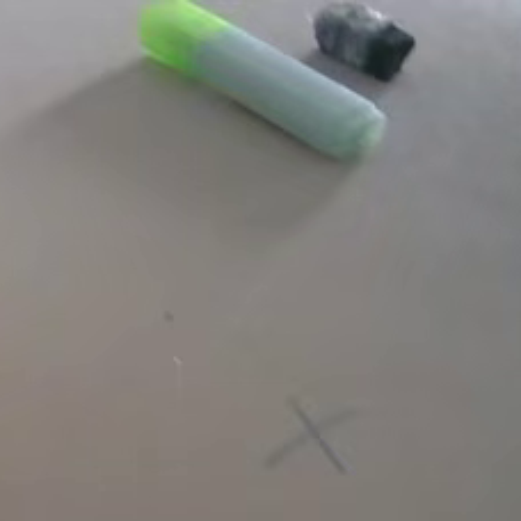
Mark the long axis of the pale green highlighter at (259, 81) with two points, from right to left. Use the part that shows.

(379, 140) and (138, 22)

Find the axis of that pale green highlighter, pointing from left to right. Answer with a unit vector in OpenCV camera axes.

[0.78, 0.47, -0.41]

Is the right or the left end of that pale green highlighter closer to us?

the right end

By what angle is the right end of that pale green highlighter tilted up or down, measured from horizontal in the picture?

26° down

